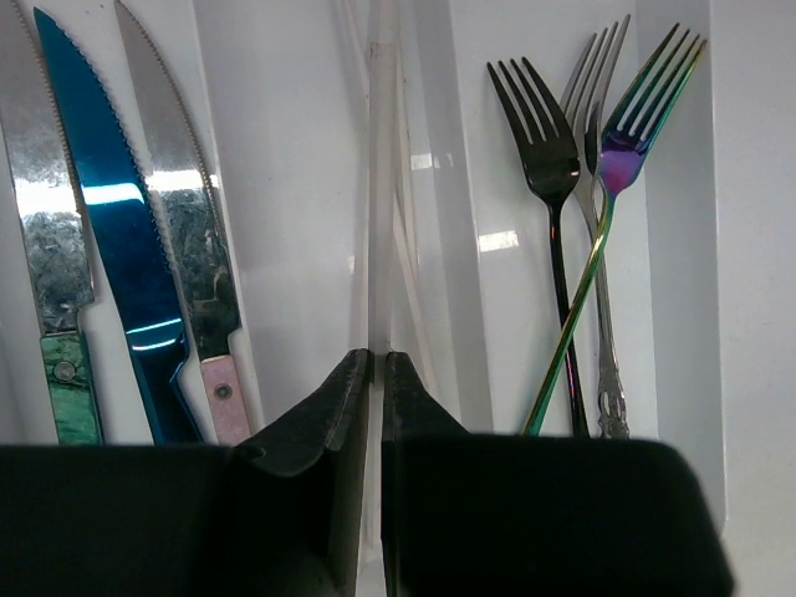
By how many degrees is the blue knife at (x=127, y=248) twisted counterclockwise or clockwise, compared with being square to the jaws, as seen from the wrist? Counterclockwise by 15°
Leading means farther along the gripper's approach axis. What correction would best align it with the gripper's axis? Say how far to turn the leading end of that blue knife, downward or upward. Turn it downward by 49°
